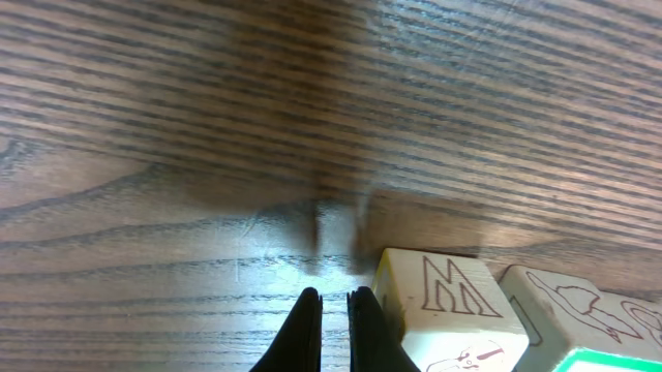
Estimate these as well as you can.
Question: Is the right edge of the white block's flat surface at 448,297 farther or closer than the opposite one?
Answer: Farther

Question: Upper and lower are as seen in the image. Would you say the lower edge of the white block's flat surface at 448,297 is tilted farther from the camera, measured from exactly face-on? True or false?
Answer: False

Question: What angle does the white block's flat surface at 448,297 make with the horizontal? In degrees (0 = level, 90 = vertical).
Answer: 88°

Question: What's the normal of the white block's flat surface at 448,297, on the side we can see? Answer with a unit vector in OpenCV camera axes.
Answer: (0.19, -0.89, -0.42)

